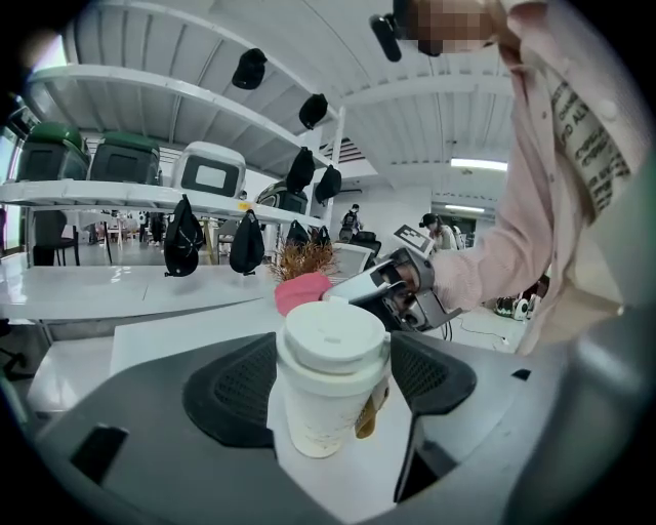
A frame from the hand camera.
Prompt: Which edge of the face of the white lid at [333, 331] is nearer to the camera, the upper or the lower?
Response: lower

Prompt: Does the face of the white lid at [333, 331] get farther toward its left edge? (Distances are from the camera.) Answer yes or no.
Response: no

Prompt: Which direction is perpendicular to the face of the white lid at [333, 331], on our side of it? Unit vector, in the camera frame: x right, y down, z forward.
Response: (0.11, -0.97, -0.23)

